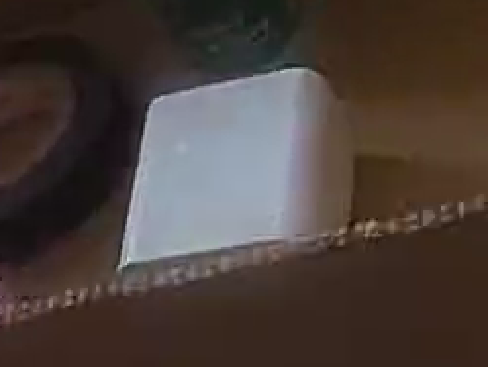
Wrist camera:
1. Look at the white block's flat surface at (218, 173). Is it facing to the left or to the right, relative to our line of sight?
Left.
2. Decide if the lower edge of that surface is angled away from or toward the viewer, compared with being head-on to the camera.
Toward.
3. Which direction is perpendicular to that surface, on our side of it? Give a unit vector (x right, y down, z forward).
(-0.38, -0.65, -0.65)
